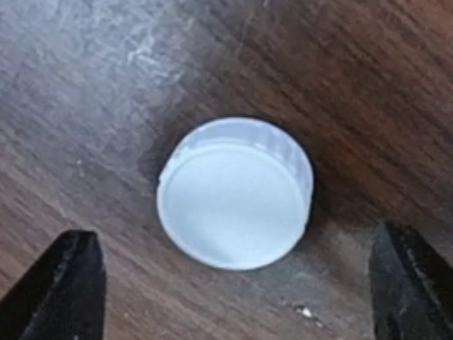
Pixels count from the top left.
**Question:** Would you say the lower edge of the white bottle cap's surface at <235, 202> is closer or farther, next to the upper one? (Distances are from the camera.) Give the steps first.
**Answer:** Normal (right, down, forward): [-0.16, 0.41, -0.90]
Result: farther

